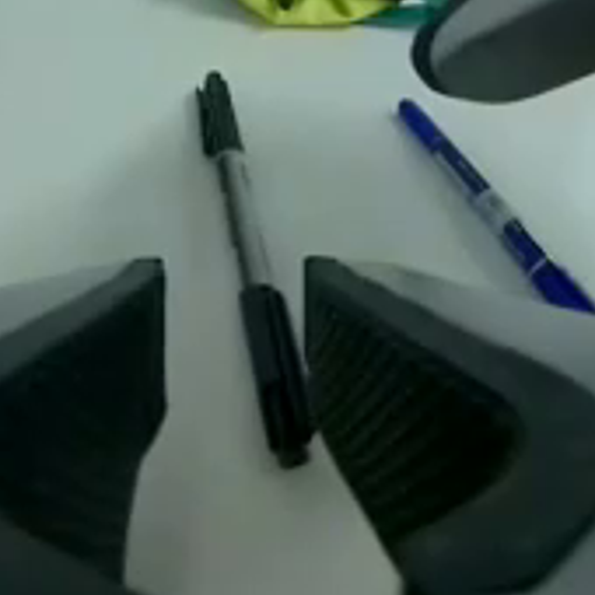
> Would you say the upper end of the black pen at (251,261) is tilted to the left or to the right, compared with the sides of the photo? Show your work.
Ends: upper (208,75); lower (302,464)
Result: left
